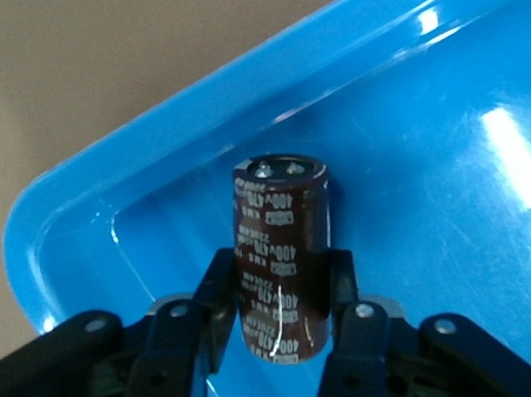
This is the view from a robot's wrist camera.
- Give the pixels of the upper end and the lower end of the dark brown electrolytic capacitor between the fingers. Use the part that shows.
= (276, 155) and (289, 364)
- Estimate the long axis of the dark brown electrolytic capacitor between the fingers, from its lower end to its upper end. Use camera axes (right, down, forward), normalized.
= (-0.07, -0.94, -0.33)
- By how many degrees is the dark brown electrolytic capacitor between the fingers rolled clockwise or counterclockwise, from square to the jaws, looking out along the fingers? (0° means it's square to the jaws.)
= 1° CCW.
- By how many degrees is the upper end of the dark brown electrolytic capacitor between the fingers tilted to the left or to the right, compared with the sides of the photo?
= 4° left.
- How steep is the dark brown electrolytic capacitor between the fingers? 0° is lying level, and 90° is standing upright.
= 0°.
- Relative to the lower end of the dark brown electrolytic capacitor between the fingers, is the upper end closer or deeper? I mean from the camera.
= Closer.
